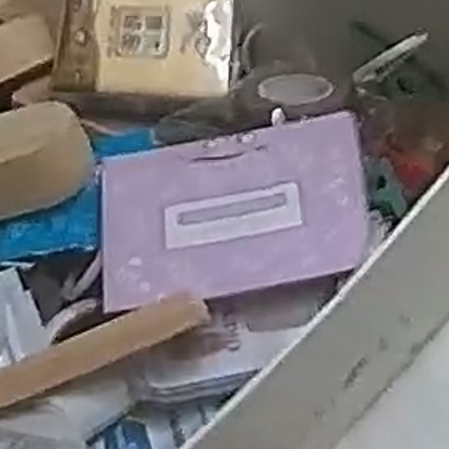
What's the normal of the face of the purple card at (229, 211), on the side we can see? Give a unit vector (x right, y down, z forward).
(-0.24, -0.51, -0.83)
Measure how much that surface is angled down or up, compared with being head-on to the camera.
Up by 32°
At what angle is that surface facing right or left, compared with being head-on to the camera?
Left by 16°
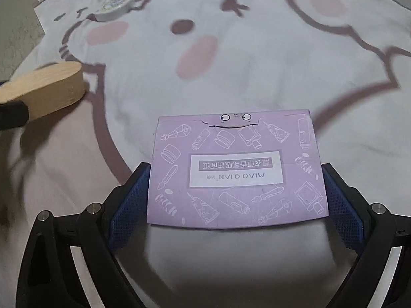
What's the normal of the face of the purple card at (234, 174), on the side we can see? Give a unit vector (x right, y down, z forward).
(-0.17, -0.37, -0.91)
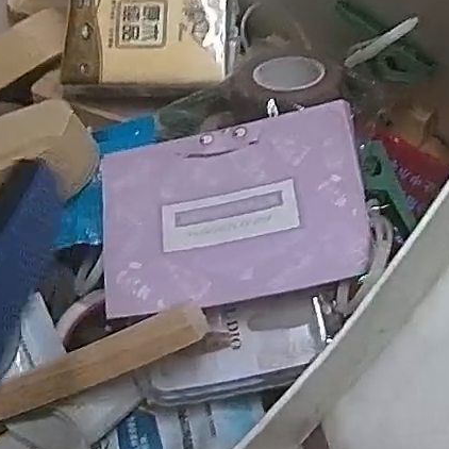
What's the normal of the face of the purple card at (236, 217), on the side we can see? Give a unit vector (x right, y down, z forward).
(-0.31, -0.35, -0.88)
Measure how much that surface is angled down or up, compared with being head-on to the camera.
Up by 22°
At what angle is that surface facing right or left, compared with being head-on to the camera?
Left by 19°
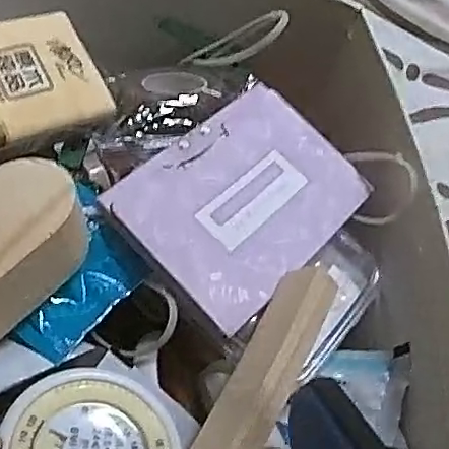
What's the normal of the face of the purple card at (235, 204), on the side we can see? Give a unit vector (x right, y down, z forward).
(0.29, -0.48, -0.83)
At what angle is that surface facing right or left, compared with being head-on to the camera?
Right by 21°
